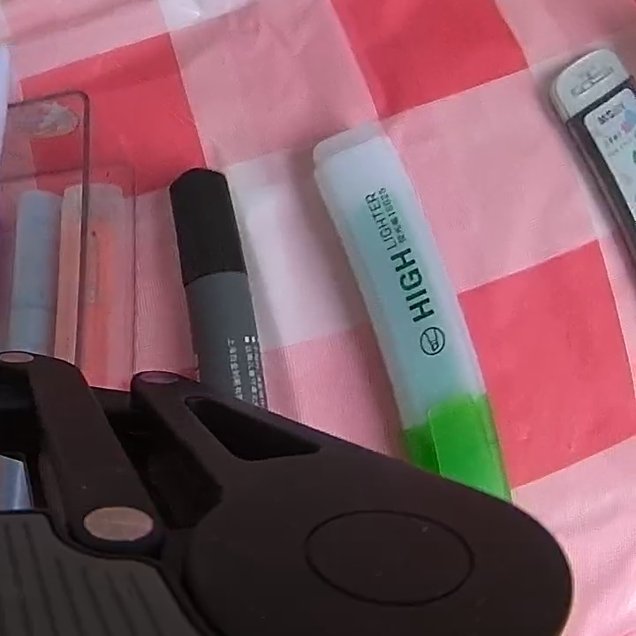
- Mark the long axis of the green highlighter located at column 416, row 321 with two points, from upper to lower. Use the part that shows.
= column 344, row 131 and column 461, row 518
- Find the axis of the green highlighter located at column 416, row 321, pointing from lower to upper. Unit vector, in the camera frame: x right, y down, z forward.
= [-0.31, -0.93, 0.19]
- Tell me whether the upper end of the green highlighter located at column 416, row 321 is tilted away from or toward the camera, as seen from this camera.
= Away from the camera.
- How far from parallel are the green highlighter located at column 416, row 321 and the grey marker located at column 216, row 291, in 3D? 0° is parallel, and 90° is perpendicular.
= 4°.
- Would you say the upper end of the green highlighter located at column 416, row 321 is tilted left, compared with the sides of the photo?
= Yes.
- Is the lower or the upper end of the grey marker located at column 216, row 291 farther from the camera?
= The upper end.
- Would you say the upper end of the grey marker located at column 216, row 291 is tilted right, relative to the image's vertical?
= No.
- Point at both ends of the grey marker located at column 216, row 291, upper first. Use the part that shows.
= column 189, row 170 and column 238, row 412
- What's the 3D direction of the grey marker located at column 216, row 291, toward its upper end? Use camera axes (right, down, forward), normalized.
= [-0.25, -0.94, 0.22]
